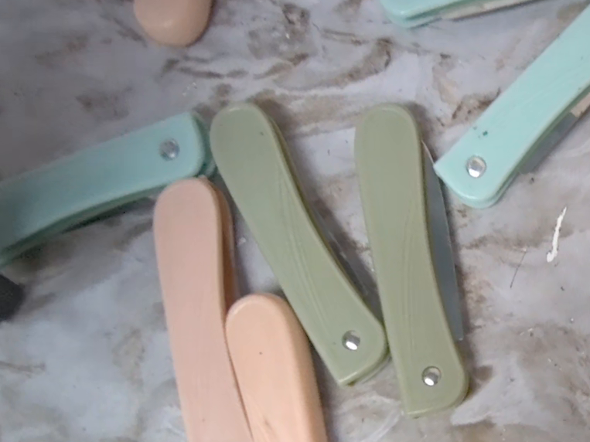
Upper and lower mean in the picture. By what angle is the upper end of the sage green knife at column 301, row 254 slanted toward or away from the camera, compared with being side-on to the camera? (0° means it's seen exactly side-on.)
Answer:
away from the camera by 29°
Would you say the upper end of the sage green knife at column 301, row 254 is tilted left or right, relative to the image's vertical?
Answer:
left
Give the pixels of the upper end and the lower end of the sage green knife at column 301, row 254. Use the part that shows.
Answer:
column 223, row 108 and column 366, row 377
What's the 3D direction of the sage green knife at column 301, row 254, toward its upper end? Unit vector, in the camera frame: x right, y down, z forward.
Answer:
x=-0.37, y=-0.78, z=0.50
